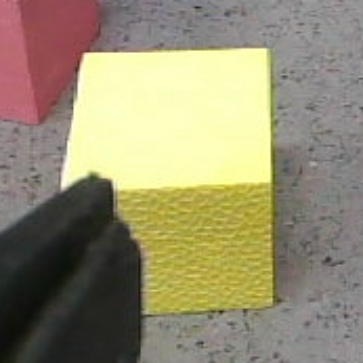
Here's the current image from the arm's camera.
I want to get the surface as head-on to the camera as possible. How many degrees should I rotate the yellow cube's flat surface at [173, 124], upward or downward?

turn it down by 46 degrees

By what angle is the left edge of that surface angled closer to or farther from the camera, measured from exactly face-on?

farther by 6 degrees

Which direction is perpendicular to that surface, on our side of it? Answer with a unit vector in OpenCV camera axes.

(-0.07, -0.68, -0.73)

